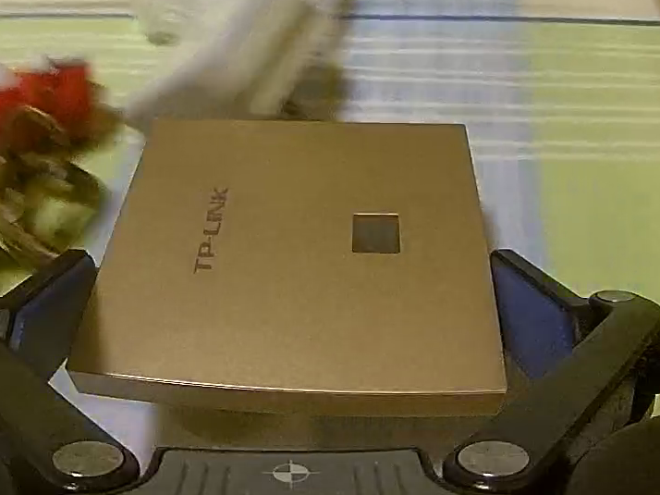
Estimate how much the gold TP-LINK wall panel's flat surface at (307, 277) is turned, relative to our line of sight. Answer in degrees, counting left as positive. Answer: 0
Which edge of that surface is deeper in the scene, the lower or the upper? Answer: upper
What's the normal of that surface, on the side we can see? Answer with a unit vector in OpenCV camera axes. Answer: x=0.02, y=-0.61, z=-0.79
